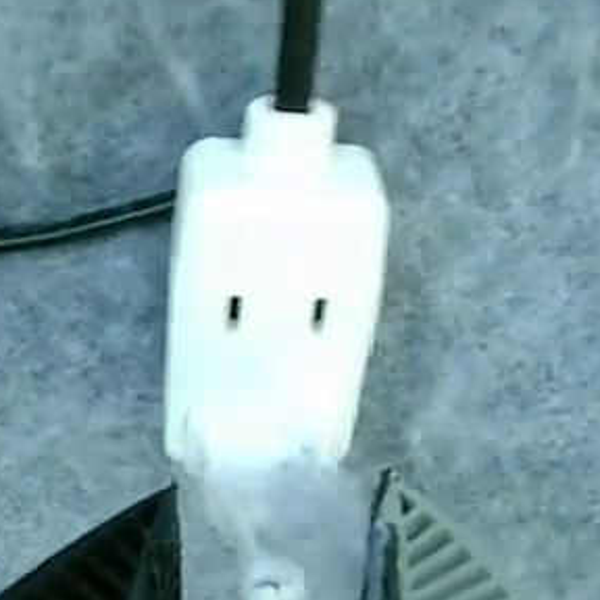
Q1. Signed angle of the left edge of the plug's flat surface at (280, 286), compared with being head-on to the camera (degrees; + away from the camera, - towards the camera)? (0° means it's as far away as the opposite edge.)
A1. -4

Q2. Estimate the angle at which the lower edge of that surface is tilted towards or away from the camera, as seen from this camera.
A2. 21° away from the camera

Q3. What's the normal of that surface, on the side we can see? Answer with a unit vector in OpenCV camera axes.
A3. (0.08, 0.37, -0.93)

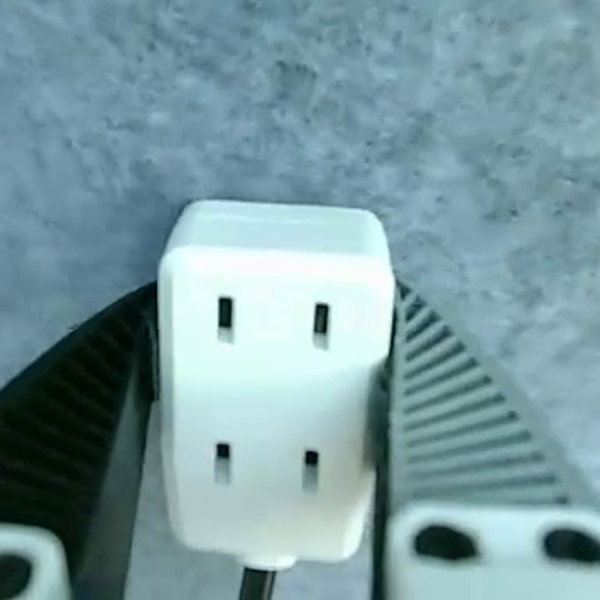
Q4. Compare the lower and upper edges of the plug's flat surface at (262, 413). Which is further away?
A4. the lower edge

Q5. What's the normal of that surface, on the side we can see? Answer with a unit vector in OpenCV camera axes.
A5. (-0.02, 0.50, -0.86)

